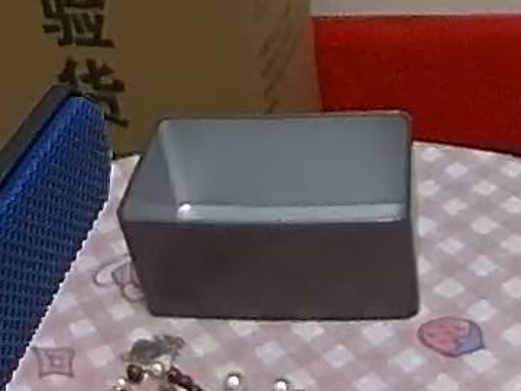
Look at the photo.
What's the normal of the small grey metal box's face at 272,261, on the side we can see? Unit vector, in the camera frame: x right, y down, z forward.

x=-0.14, y=0.62, z=-0.77

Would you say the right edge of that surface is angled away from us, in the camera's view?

Nope.

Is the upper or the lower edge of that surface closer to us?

The upper edge.

